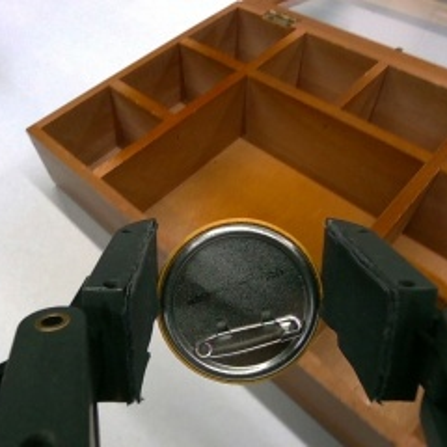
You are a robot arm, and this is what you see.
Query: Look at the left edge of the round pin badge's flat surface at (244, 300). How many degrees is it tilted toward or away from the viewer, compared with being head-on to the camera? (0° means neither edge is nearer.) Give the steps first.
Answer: Normal (right, down, forward): [0.00, -0.08, -1.00]
Result: 3° toward.
